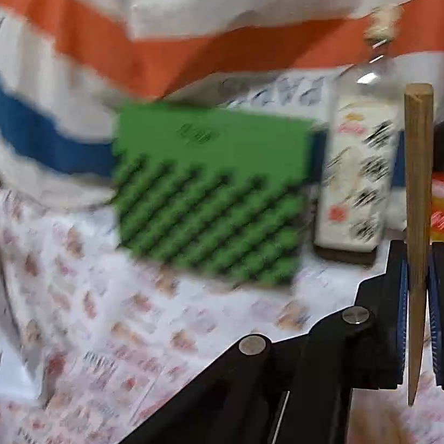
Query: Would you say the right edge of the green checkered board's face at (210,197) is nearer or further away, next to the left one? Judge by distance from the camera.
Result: Nearer
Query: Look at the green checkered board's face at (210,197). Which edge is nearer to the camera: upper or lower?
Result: Upper
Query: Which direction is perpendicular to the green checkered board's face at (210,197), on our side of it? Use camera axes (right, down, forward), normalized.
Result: x=-0.30, y=0.35, z=-0.89
